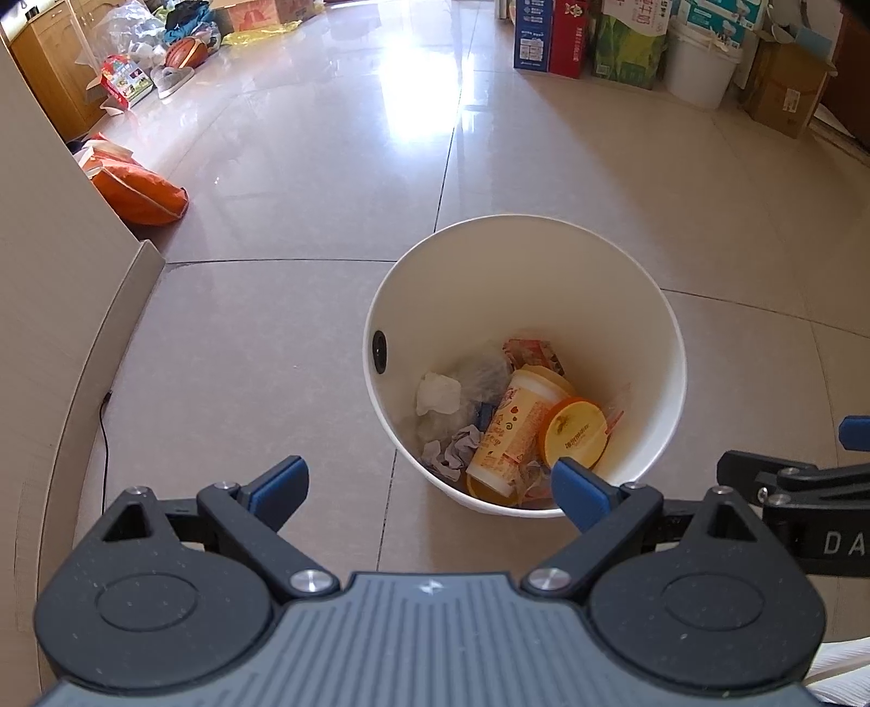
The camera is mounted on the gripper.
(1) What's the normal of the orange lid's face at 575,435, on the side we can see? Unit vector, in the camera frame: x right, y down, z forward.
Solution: x=-0.09, y=-0.14, z=-0.99
